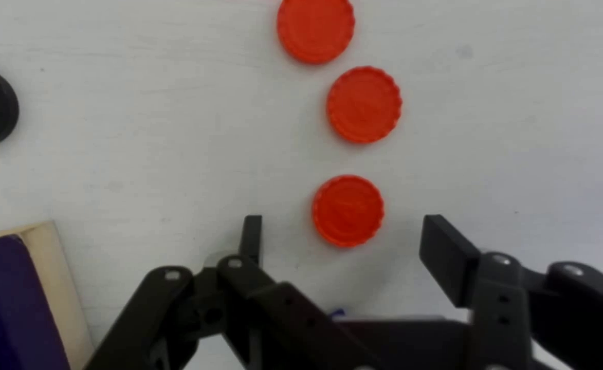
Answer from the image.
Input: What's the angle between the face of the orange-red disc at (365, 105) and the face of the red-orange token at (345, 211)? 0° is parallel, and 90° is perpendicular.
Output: 1 degree
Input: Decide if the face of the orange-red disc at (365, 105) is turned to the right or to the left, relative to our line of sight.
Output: right
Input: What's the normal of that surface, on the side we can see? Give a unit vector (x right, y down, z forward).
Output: x=0.15, y=0.10, z=-0.98
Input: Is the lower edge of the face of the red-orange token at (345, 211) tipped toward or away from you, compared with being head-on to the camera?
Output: away
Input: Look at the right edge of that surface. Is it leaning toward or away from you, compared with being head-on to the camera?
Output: away
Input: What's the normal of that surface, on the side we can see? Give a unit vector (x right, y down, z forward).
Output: x=0.15, y=0.08, z=-0.98
